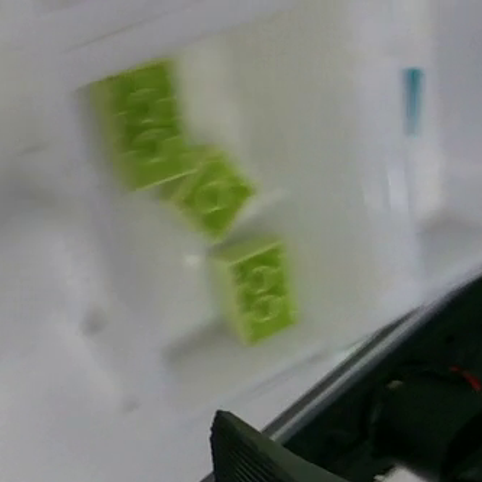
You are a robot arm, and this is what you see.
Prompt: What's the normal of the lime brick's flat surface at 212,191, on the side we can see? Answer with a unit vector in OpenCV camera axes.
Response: x=0.32, y=0.48, z=-0.82

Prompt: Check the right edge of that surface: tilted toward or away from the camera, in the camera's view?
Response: Away.

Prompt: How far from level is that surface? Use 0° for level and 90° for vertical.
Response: 21°.

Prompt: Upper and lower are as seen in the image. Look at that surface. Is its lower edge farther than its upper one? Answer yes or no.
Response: Yes.

